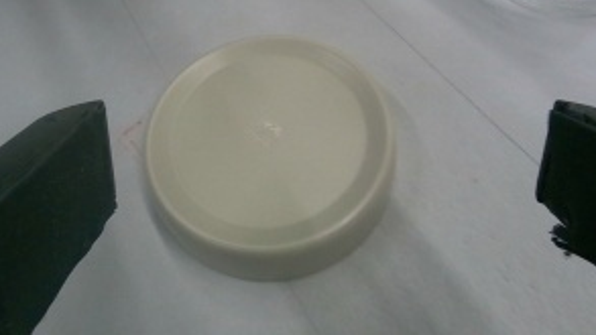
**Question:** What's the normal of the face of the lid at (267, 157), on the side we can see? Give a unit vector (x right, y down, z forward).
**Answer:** x=-0.04, y=-0.41, z=-0.91

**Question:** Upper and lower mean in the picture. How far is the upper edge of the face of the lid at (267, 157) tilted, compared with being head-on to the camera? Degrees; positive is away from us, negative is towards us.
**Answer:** 26

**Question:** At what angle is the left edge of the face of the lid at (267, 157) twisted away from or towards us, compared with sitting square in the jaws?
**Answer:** Away by 4°

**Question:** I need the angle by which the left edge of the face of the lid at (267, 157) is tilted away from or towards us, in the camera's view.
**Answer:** Away by 6°

